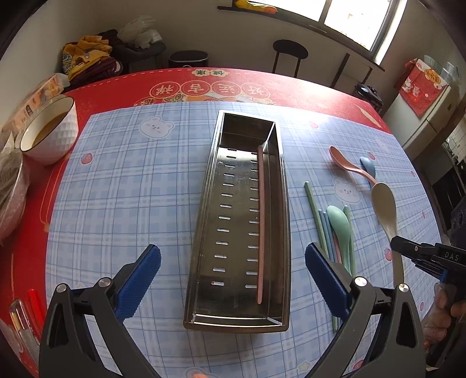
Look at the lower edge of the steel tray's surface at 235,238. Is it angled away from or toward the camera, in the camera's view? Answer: toward the camera
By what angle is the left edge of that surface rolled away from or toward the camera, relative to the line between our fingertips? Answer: toward the camera by 7°
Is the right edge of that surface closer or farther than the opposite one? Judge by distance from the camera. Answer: farther
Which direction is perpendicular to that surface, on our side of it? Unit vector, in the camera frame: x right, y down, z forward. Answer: (0.14, -0.50, -0.85)
